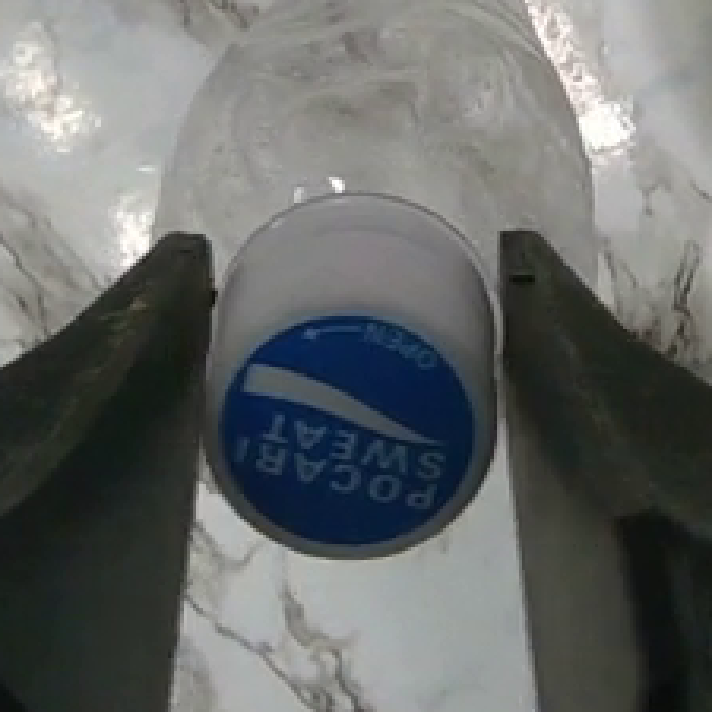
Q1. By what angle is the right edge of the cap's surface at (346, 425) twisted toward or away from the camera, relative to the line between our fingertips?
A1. away by 2°

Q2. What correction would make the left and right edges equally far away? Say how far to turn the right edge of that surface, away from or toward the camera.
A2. turn it away from the camera by 1°

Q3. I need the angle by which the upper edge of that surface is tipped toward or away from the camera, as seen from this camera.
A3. toward by 30°

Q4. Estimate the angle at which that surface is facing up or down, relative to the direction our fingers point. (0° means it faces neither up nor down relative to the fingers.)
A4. up by 35°

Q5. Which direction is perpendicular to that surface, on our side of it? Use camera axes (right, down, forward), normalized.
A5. [0.00, 0.45, -0.89]

